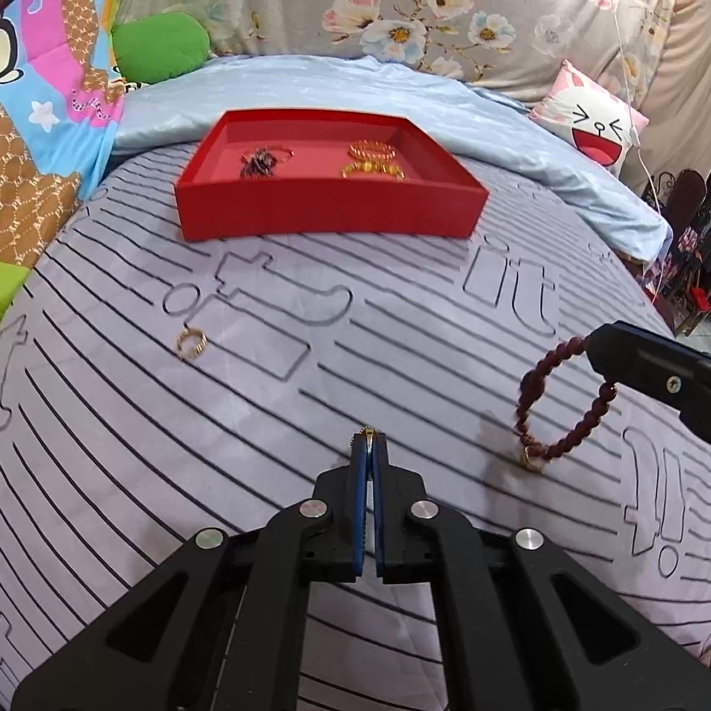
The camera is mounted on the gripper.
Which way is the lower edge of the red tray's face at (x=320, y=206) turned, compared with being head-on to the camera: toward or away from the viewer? away from the viewer
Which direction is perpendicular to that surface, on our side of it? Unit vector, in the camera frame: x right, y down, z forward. (0.18, 0.83, -0.53)
